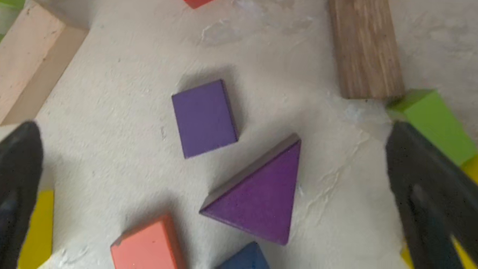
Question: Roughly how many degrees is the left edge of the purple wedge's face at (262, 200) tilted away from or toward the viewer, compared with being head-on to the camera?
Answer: away from the viewer by 2 degrees

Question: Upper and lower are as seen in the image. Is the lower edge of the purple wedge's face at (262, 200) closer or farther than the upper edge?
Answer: farther

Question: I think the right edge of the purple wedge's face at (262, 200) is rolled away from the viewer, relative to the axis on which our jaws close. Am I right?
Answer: no

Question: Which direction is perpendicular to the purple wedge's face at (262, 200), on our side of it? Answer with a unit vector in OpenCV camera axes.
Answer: [-0.09, 0.12, -0.99]

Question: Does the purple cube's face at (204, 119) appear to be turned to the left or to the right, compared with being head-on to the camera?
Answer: to the left

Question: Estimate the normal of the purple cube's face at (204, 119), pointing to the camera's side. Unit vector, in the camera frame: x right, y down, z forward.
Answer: [-0.09, 0.14, -0.99]

